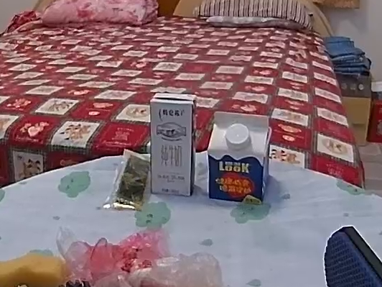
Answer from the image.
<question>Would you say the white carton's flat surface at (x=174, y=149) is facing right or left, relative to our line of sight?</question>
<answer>left</answer>
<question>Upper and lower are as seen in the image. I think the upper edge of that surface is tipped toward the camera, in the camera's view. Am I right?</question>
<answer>yep</answer>
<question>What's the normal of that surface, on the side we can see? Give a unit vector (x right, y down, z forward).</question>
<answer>x=-0.14, y=0.36, z=-0.92</answer>
